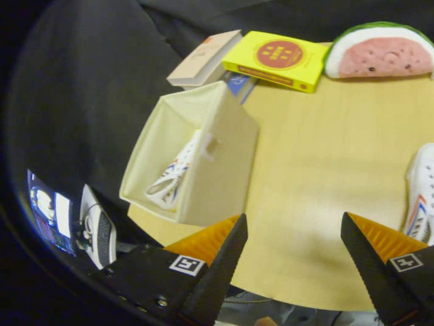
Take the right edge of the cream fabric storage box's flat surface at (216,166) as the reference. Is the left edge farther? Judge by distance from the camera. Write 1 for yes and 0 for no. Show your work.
Normal (right, down, forward): (0.76, 0.02, -0.65)
Result: 0
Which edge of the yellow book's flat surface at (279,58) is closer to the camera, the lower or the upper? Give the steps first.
Normal (right, down, forward): (-0.37, -0.22, -0.90)
Result: The lower edge
